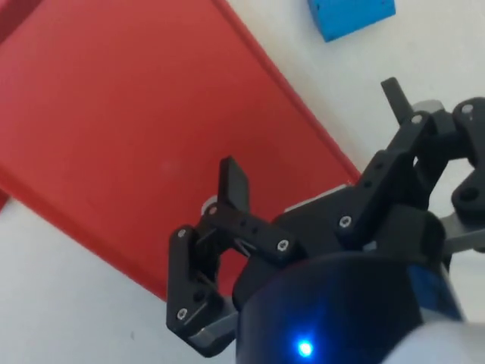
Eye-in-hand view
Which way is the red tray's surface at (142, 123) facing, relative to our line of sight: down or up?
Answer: Down.
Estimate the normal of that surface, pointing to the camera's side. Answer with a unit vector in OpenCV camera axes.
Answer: (0.05, 0.57, -0.82)
